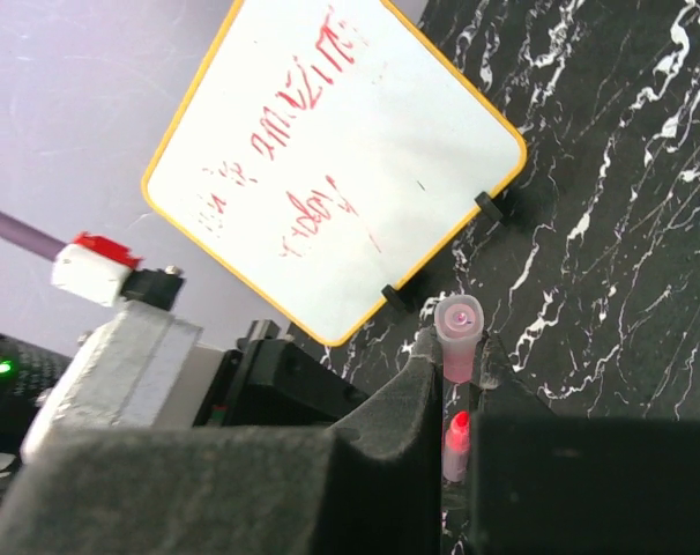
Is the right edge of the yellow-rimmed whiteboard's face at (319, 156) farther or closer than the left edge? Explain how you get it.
Normal (right, down, forward): (-0.39, 0.48, -0.79)
Result: Closer

